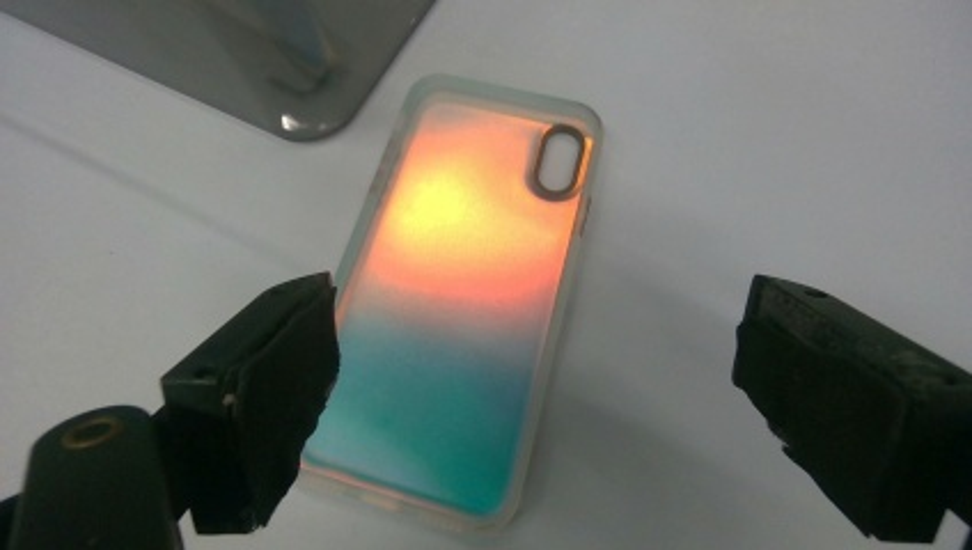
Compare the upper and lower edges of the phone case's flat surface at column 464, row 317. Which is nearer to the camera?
the lower edge
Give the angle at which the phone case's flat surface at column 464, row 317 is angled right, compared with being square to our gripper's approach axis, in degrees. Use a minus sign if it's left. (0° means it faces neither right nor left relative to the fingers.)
1
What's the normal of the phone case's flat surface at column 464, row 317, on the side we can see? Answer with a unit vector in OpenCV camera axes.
(0.02, -0.33, -0.94)
